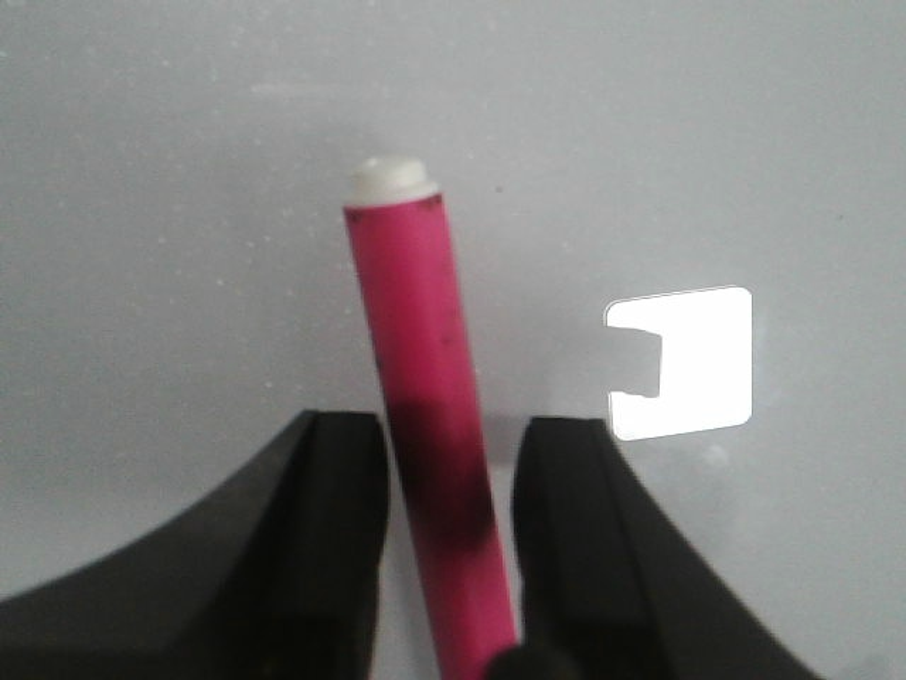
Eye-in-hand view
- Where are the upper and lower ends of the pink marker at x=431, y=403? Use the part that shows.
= x=387, y=156 and x=479, y=679
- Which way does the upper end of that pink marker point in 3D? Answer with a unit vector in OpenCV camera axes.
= x=-0.15, y=-0.92, z=-0.36
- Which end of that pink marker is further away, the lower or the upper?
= lower
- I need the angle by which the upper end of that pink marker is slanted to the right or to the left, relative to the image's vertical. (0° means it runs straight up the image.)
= 10° left
